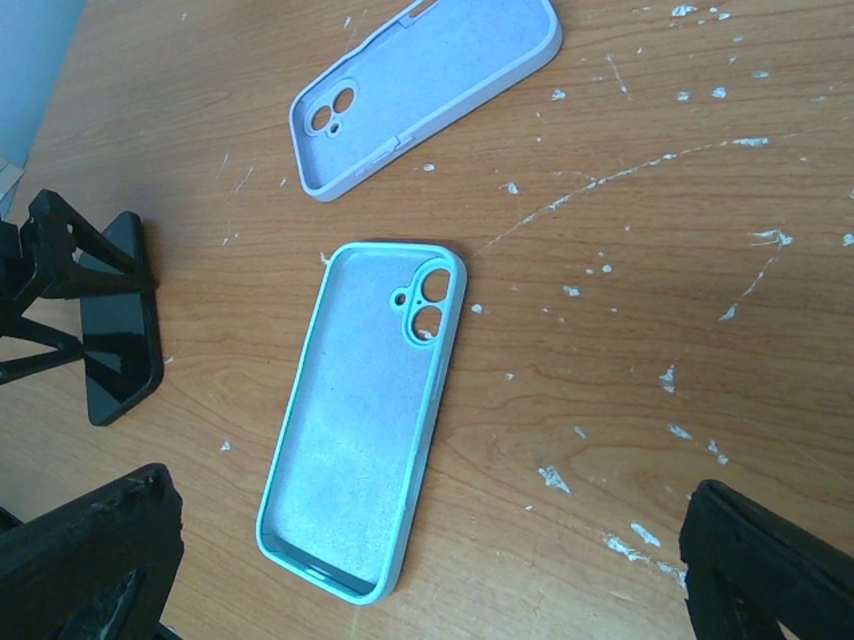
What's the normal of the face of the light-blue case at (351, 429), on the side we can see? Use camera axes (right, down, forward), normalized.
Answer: [-0.49, -0.24, -0.84]
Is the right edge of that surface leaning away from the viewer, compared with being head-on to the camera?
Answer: no
